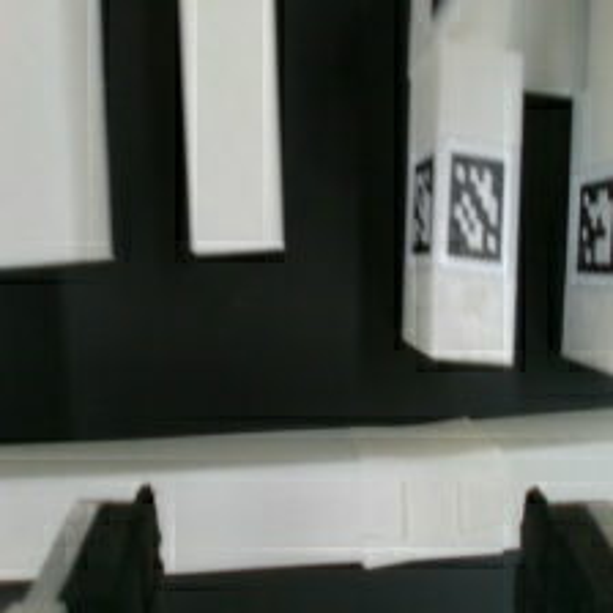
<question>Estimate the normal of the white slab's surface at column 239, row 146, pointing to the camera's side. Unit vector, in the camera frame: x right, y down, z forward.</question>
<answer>(0.05, 0.07, -1.00)</answer>
